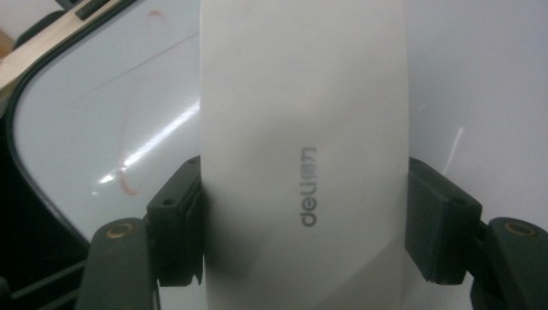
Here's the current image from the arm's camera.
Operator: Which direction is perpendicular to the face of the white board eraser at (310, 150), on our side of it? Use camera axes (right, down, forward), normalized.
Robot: x=0.02, y=0.02, z=-1.00
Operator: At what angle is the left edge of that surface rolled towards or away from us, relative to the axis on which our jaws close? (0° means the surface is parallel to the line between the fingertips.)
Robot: 1 degree towards us
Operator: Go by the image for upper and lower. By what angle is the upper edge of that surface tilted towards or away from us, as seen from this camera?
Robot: 0 degrees
